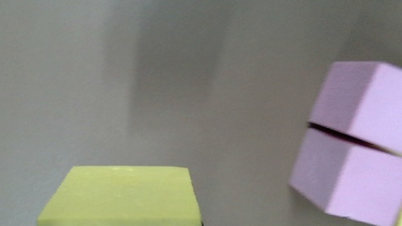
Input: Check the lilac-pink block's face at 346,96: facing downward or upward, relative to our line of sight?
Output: Upward
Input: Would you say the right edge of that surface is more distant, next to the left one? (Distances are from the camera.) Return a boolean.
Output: False
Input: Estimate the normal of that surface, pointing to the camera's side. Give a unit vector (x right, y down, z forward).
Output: (-0.92, -0.29, -0.27)
